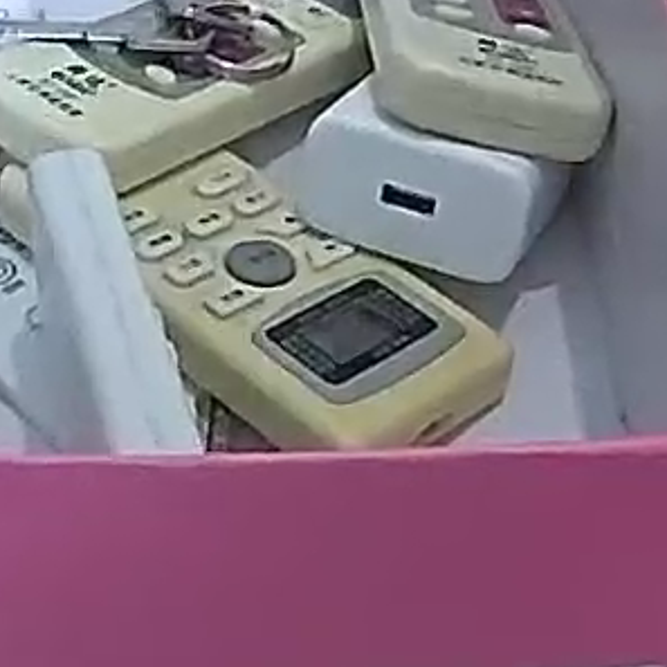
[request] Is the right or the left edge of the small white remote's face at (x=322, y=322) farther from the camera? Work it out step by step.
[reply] Normal (right, down, forward): [0.14, -0.75, -0.64]
Result: The right edge
